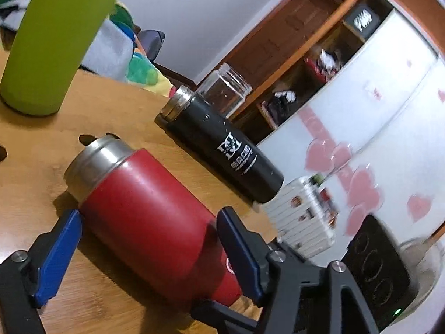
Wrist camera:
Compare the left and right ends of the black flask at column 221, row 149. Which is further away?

right

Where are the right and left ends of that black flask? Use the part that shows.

column 272, row 198 and column 167, row 101

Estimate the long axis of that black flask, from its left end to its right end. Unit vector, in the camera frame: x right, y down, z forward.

x=0.70, y=0.62, z=0.36

